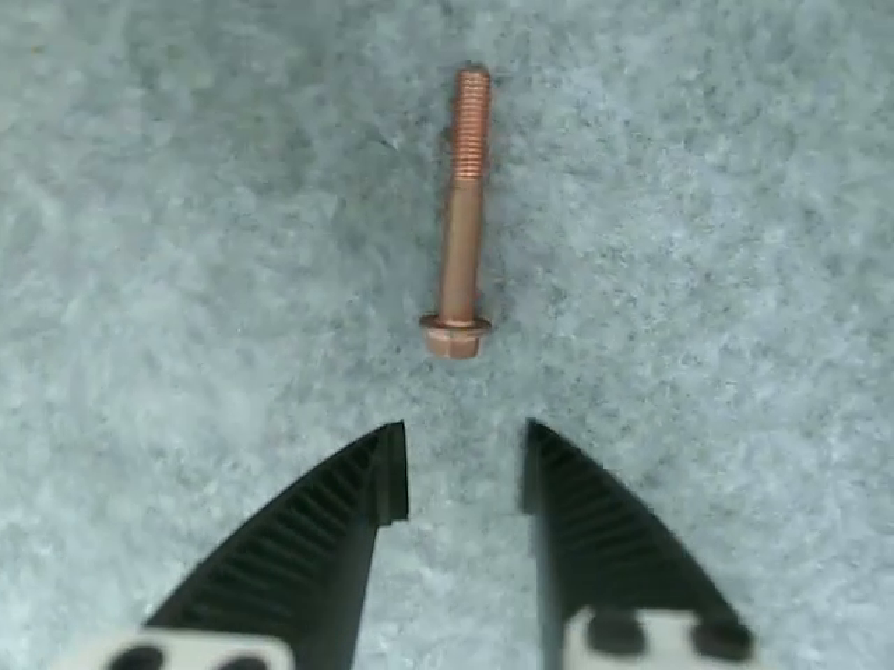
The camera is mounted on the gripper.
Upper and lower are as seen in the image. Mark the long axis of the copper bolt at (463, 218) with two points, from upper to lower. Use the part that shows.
(474, 65) and (453, 358)
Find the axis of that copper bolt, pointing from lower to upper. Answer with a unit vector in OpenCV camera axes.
x=0.07, y=-0.96, z=-0.27
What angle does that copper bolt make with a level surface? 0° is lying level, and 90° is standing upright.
3°
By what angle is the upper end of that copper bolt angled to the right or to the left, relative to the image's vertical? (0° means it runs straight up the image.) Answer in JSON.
{"direction": "right", "degrees": 4}
